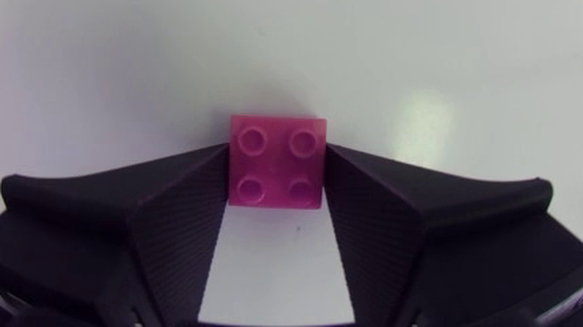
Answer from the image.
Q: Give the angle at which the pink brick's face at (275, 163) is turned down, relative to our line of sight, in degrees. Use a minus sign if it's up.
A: 15
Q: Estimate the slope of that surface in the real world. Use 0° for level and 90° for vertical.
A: 4°
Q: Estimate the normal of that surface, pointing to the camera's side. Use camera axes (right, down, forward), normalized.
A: [0.02, 0.26, -0.97]
